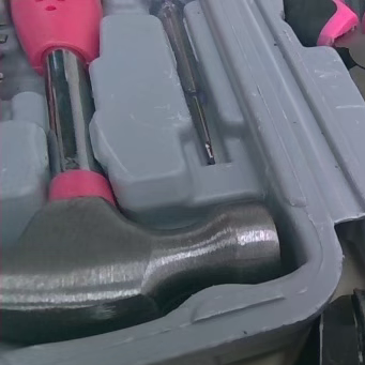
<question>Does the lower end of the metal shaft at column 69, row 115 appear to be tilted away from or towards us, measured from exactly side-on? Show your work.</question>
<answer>Ends: lower column 72, row 175; upper column 65, row 49
Axis, upper to lower (right, down, forward): [0.13, 0.73, -0.67]
Result: towards</answer>
